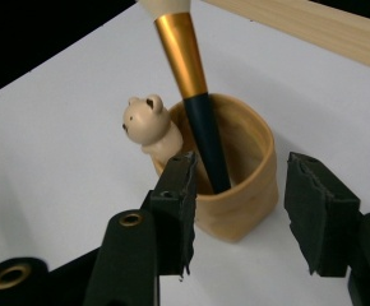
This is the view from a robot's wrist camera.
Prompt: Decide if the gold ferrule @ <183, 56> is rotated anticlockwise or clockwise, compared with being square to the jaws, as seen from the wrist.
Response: anticlockwise

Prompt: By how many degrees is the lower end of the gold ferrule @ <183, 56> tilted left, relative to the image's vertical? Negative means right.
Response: -17

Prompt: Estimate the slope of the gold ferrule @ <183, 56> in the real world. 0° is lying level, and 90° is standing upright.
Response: 44°

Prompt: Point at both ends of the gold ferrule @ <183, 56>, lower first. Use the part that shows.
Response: <195, 95> and <170, 13>

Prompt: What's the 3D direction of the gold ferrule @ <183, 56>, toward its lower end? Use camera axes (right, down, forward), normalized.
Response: x=0.30, y=0.95, z=0.13

